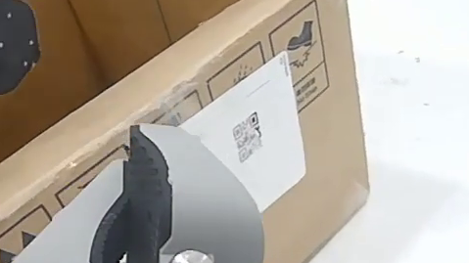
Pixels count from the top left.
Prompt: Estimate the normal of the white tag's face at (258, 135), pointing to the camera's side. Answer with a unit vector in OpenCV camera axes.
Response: x=0.64, y=0.27, z=-0.72

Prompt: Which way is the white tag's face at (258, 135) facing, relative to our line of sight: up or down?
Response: Down.

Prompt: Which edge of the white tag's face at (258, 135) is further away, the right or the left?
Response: Right.

